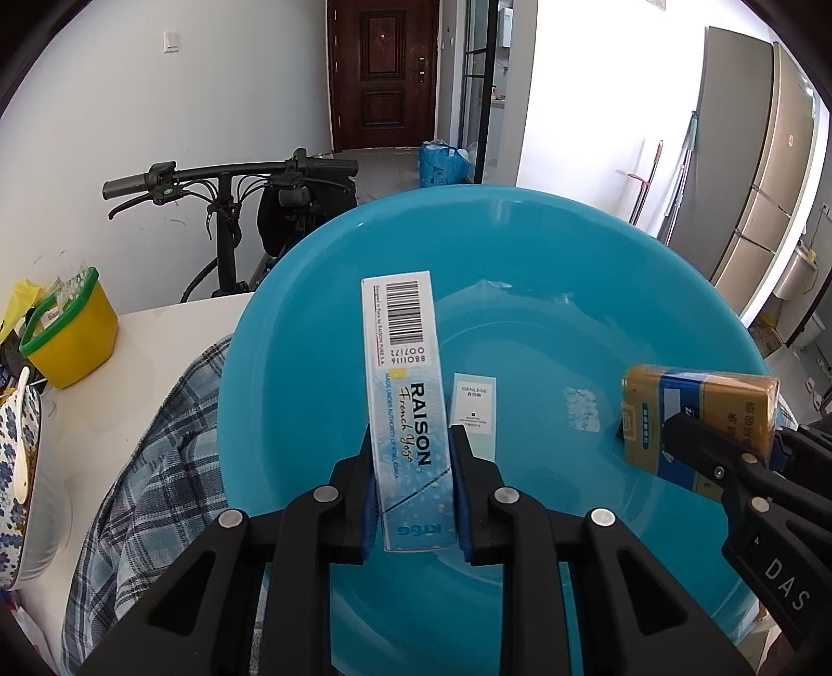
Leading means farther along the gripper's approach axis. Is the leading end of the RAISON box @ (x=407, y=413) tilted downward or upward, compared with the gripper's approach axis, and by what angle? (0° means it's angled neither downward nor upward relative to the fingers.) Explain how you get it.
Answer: Ends: upper (x=393, y=274); lower (x=423, y=552)
Axis, lower to upper (right, down, forward): [-0.11, -0.97, 0.23]
Fingers: [-0.01, -0.22, 0.97]
Result: 64° upward.
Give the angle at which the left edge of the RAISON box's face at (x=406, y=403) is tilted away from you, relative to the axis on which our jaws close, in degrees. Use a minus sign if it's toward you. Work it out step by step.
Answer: Normal (right, down, forward): [0.00, -0.24, -0.97]
Line between the fingertips: [1.00, 0.01, 0.01]
Result: 1
